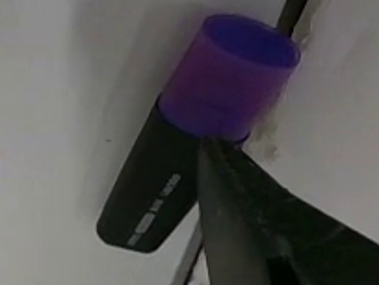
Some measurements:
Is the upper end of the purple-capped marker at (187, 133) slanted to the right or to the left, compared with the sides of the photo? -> To the right
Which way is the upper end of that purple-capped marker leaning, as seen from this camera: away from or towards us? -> Towards us
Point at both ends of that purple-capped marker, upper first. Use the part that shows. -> (260, 19) and (114, 248)
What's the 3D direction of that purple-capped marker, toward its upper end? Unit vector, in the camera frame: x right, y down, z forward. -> [0.35, -0.54, -0.76]
